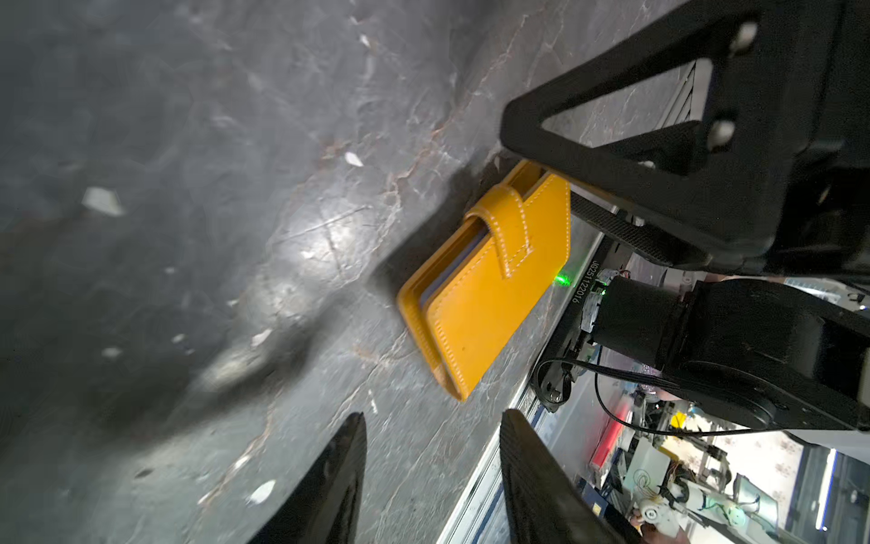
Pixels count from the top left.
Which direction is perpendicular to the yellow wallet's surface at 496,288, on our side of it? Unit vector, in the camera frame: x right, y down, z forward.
x=0.63, y=0.32, z=-0.70

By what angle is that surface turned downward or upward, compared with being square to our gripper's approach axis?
5° up

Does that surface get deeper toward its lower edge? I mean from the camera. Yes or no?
yes

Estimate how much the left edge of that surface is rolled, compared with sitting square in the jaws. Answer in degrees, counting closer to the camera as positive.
39

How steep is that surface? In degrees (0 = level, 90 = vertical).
4°

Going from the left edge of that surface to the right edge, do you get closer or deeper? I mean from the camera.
deeper

